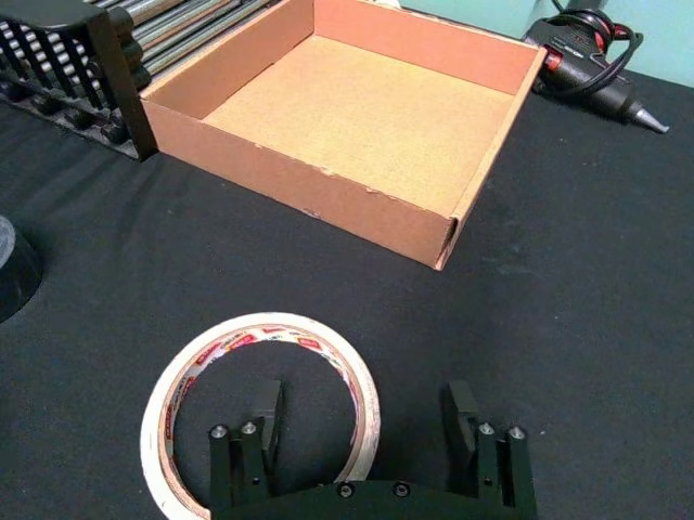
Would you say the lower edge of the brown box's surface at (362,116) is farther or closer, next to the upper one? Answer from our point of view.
Closer.
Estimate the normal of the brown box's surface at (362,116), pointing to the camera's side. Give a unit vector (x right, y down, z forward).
[0.04, -0.61, -0.79]
